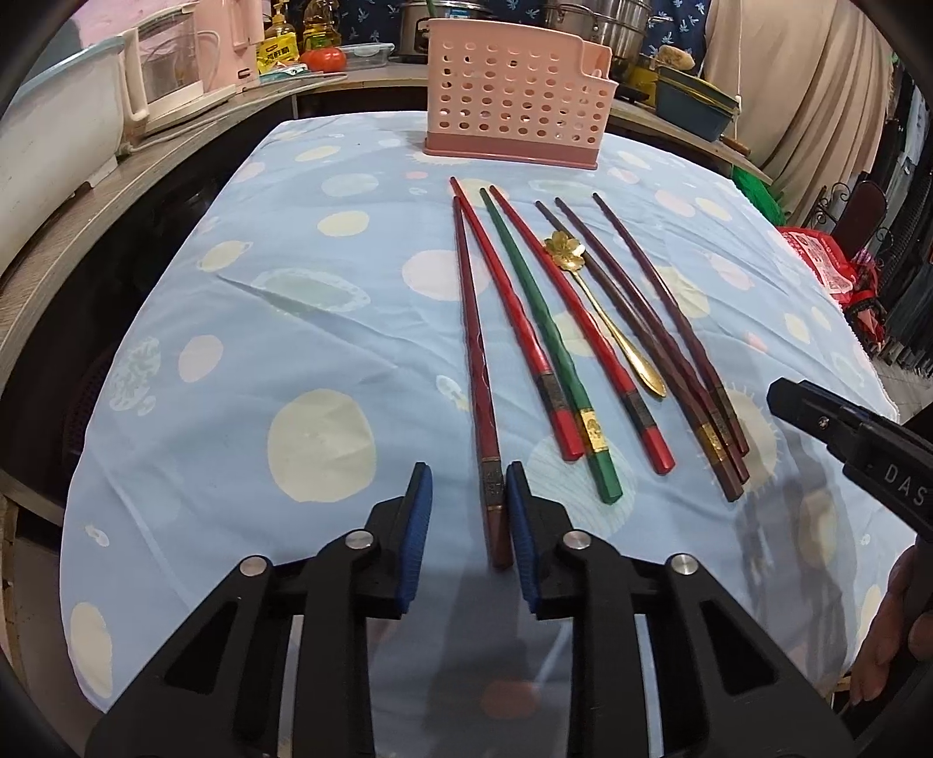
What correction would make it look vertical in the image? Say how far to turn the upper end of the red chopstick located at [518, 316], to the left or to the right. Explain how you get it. Ends: upper [451, 177]; lower [576, 460]
Result: turn it to the right by 24 deg
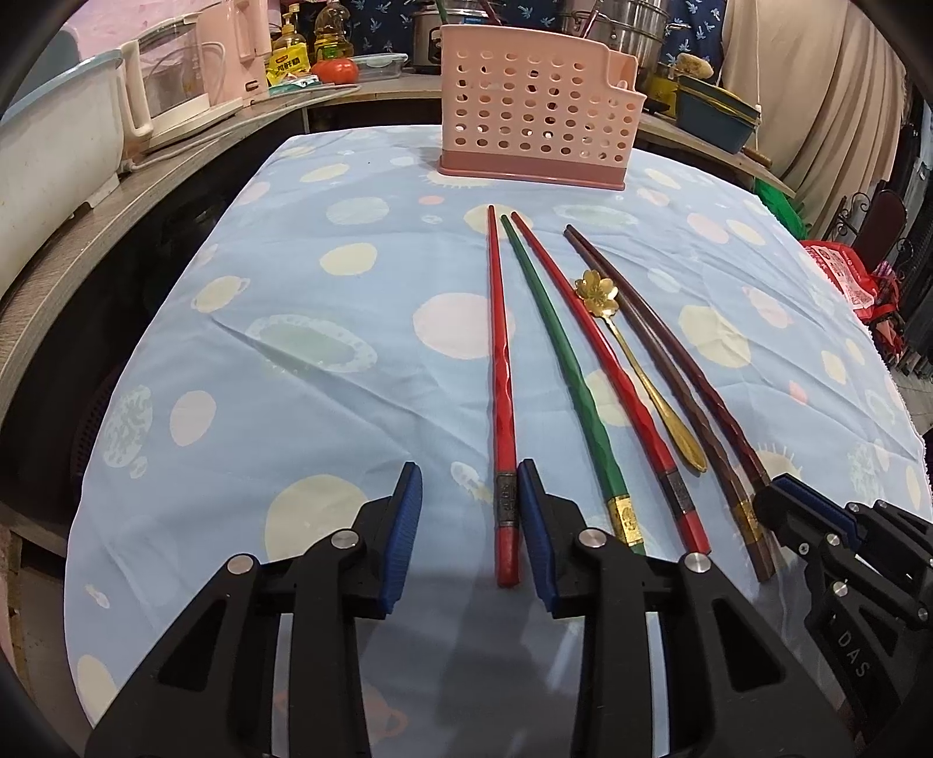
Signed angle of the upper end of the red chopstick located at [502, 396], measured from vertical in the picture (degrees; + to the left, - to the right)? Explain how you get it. Ends: upper [490, 205]; lower [507, 587]
Result: 3
